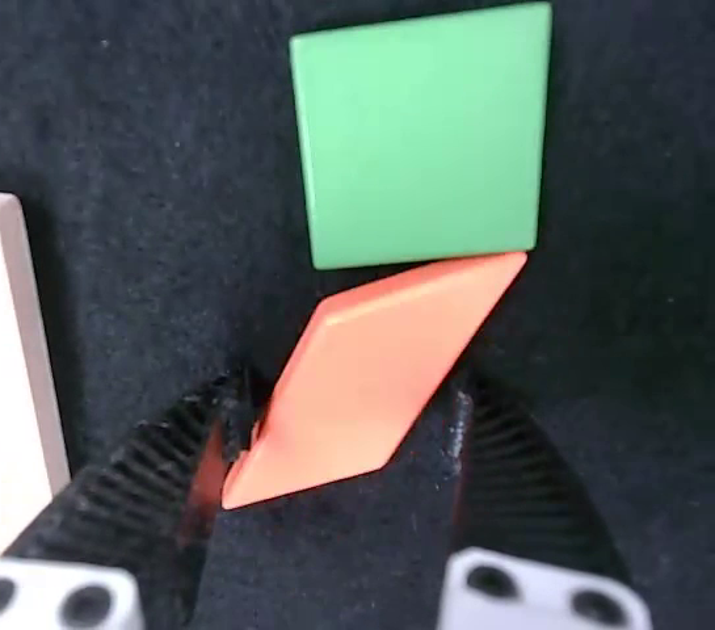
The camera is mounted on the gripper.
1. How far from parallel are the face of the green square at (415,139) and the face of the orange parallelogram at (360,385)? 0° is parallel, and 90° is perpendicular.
7°
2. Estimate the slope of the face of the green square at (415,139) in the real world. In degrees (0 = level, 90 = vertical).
1°
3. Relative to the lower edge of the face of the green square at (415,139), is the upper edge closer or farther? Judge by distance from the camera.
closer
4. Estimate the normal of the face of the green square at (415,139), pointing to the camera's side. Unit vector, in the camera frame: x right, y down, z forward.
[0.06, 0.45, -0.89]
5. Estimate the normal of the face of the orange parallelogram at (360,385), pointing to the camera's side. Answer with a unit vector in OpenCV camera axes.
[0.11, 0.54, -0.83]
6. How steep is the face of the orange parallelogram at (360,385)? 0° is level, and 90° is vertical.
6°
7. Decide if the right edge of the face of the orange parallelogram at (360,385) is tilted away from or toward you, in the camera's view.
away
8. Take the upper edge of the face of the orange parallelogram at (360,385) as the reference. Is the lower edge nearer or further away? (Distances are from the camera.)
further away
